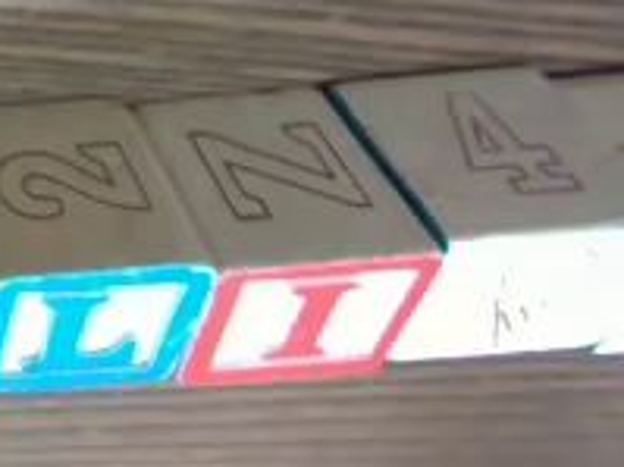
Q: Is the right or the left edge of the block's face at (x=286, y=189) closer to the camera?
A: Left
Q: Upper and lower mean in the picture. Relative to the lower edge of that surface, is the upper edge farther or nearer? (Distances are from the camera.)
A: Farther
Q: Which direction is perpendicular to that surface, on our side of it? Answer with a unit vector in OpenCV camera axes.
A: (0.29, -0.60, -0.75)
